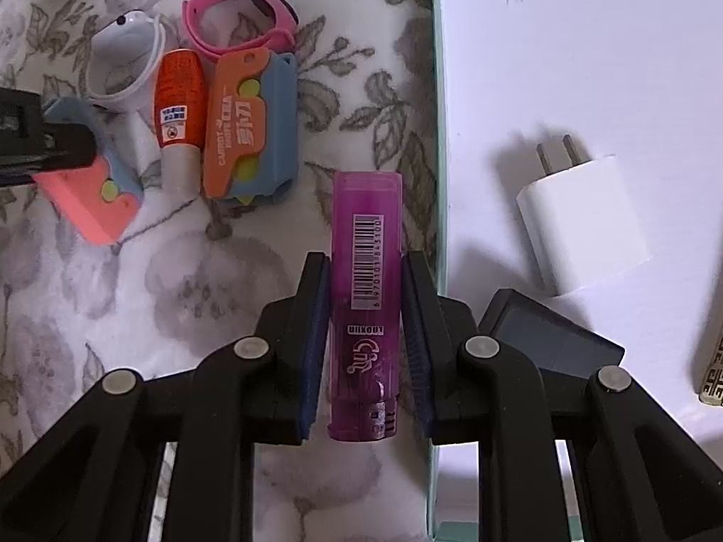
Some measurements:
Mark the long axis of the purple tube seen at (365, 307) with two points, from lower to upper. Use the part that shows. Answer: (363, 441) and (367, 172)
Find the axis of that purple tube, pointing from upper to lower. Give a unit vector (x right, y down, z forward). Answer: (-0.01, 1.00, 0.04)
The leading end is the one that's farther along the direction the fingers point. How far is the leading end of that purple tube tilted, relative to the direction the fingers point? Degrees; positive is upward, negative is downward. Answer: 62
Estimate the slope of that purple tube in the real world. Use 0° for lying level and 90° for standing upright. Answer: 7 degrees
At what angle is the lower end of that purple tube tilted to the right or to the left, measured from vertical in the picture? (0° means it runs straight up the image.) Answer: 1 degree left
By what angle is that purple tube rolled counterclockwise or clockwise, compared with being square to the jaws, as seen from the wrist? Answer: 1 degree CW
